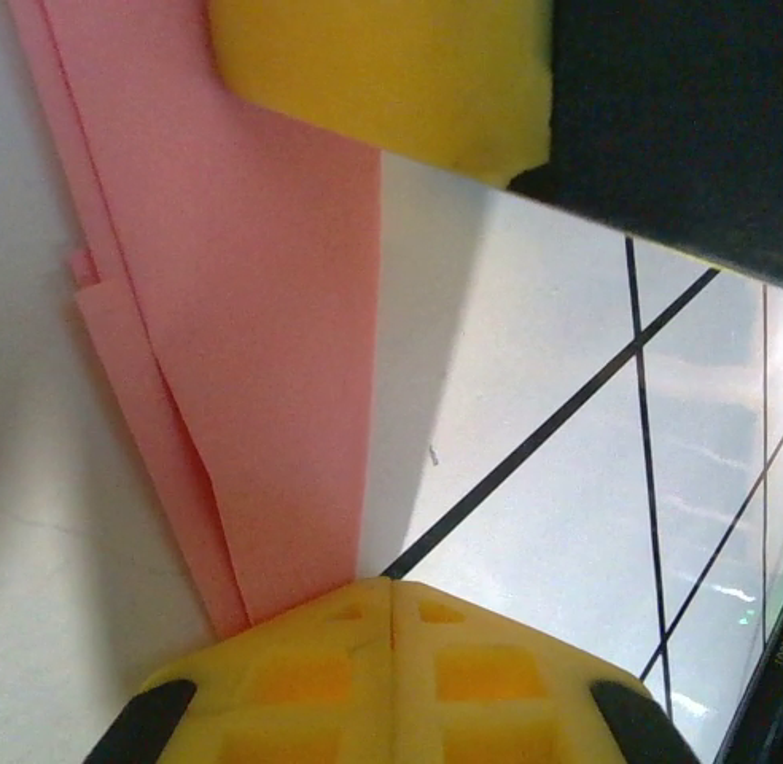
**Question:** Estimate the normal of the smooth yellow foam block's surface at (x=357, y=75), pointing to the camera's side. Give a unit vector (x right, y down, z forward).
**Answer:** (-0.68, 0.36, -0.64)

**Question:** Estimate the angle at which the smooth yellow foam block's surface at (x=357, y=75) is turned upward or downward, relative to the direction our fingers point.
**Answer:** 4 degrees down

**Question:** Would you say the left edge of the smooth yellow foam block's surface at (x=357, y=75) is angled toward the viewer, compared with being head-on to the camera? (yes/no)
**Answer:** No

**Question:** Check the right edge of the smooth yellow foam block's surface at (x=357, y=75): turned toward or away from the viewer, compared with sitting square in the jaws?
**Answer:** Toward

